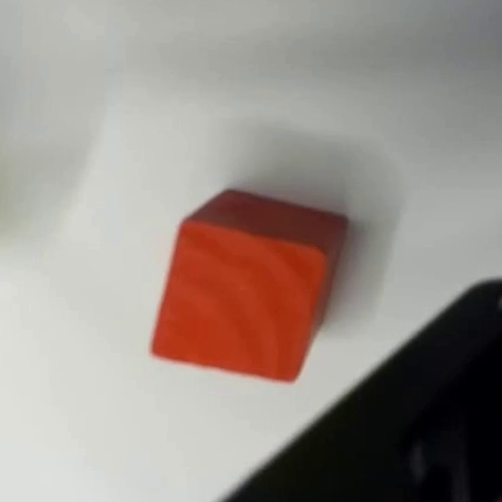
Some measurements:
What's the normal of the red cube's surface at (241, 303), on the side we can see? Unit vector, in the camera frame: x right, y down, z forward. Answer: x=-0.23, y=0.24, z=-0.94
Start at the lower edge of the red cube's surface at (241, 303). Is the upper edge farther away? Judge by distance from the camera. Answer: No.
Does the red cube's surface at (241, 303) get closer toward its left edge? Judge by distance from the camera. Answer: No.
